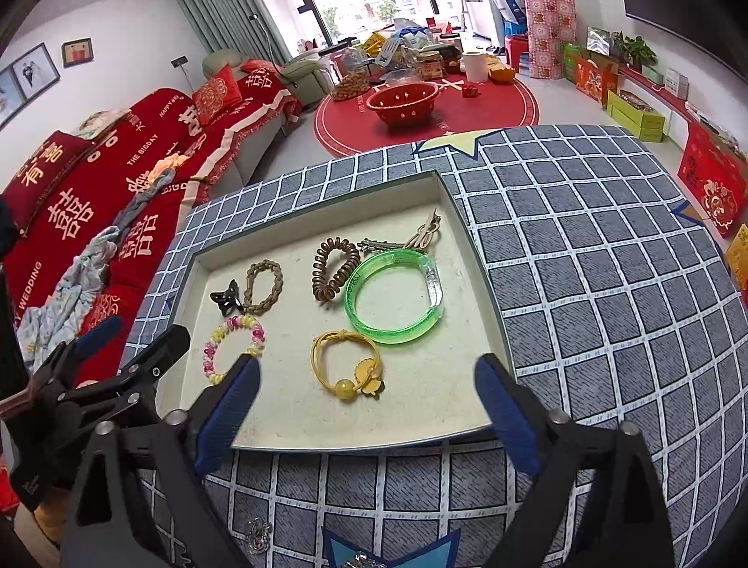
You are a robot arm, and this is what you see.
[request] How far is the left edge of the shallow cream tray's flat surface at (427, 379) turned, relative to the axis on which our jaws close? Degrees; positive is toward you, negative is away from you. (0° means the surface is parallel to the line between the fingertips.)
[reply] -18
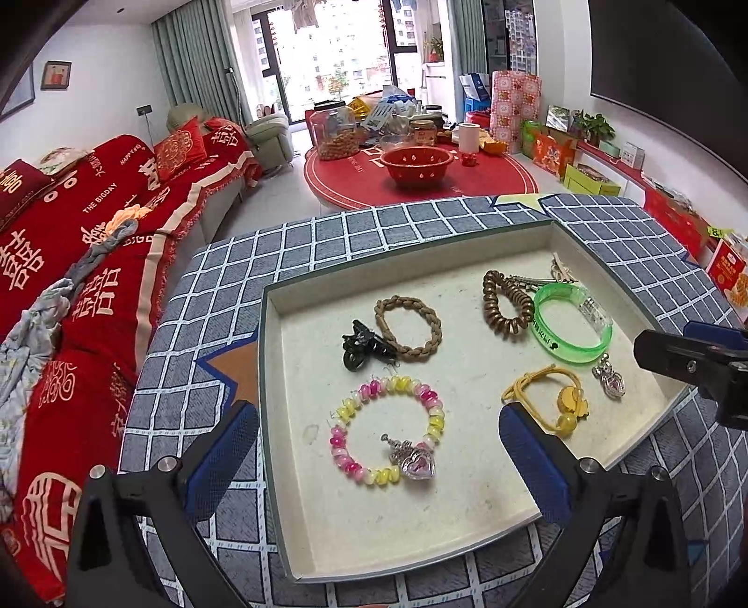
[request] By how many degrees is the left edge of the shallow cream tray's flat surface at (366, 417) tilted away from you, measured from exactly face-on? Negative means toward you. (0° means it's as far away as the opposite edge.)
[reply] 10
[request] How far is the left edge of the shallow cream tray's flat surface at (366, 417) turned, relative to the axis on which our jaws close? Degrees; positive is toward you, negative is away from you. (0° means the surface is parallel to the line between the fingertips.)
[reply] -8
